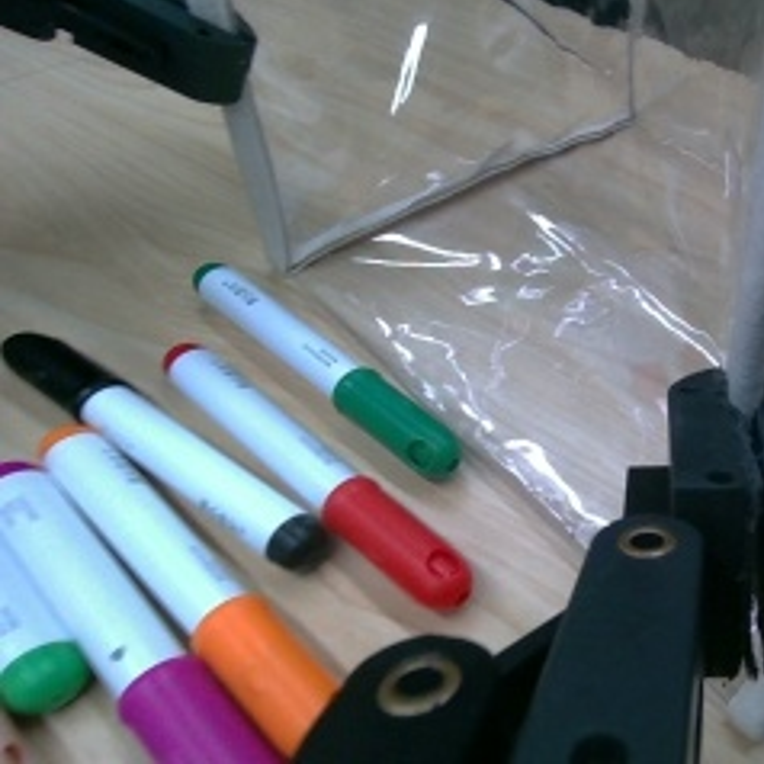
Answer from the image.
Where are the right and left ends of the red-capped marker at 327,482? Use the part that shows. 464,601 and 173,347
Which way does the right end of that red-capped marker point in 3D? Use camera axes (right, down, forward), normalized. [0.60, 0.48, -0.64]
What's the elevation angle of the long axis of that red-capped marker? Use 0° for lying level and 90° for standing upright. 1°
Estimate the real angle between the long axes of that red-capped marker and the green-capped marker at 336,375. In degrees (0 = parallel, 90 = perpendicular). 3°
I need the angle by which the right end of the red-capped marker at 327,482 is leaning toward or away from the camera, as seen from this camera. Toward the camera by 40°
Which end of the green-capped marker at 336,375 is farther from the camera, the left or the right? The left end
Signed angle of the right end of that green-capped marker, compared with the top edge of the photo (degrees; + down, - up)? 38
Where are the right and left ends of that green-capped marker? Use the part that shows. 455,468 and 200,268
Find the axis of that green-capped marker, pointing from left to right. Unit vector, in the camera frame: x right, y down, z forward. [0.57, 0.46, -0.68]
